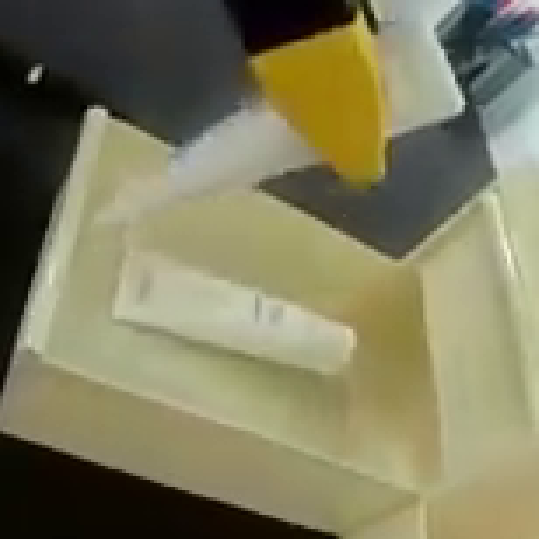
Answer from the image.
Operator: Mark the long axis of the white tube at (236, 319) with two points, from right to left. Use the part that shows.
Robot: (353, 356) and (119, 282)
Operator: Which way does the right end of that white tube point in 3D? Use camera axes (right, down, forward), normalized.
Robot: x=0.92, y=0.31, z=0.22
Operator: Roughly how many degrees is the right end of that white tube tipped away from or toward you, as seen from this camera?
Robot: 12° away
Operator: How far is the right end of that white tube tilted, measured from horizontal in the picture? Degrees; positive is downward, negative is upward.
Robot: 18
